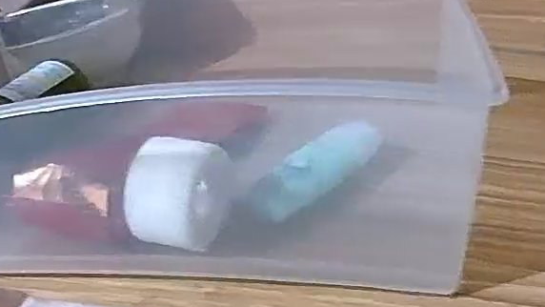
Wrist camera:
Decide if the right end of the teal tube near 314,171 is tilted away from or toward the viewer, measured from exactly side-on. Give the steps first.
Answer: Ends: right 376,129; left 253,215
Axis, left to right (right, down, forward): [0.68, -0.54, -0.49]
Result: toward
